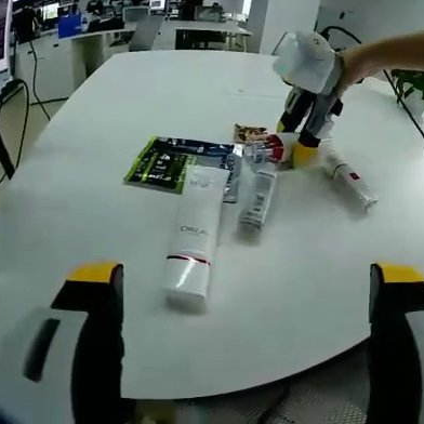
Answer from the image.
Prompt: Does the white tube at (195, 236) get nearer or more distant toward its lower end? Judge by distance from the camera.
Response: Nearer.

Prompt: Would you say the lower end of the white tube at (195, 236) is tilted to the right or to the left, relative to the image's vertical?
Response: To the left.

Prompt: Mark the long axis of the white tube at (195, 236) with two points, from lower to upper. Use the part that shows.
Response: (182, 306) and (210, 167)

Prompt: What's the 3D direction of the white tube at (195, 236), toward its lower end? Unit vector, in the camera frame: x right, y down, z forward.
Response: [-0.12, 0.72, -0.69]

